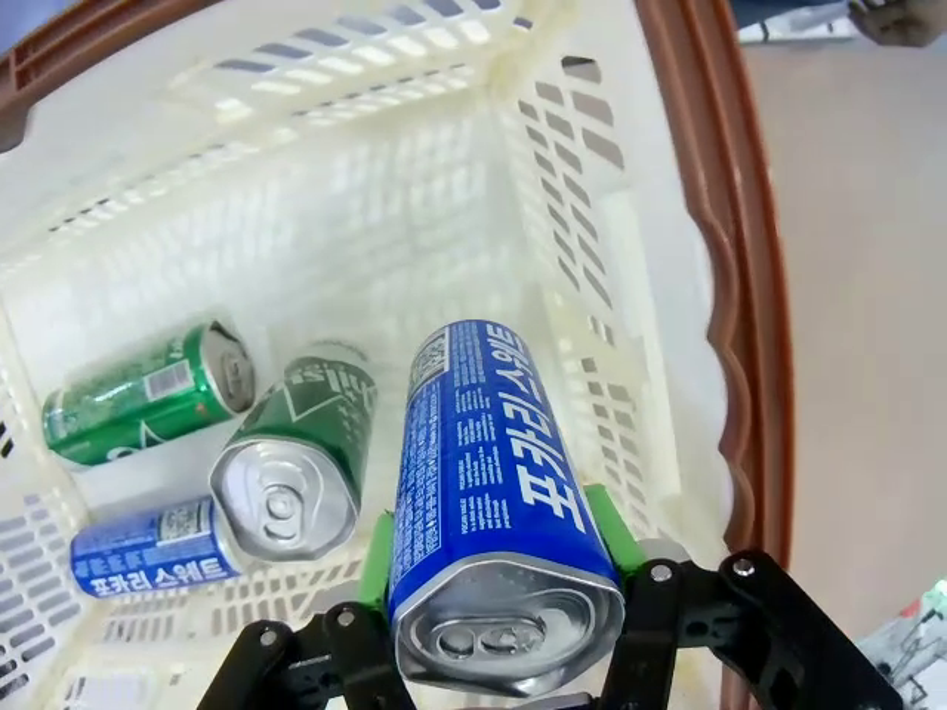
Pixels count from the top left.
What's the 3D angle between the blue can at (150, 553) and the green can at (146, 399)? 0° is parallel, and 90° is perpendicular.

2 degrees.

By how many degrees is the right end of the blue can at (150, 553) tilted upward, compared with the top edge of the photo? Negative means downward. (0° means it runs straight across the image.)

11

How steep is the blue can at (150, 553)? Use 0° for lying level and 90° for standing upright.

0 degrees.

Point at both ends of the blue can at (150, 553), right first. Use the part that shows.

(230, 535) and (71, 568)

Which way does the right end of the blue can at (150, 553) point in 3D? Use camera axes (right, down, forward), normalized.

(0.96, -0.27, 0.01)

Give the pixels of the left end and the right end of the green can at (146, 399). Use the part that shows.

(46, 442) and (249, 358)

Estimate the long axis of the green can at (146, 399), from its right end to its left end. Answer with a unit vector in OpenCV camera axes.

(-0.95, 0.31, -0.01)

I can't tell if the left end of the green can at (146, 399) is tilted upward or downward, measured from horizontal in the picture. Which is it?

Down.

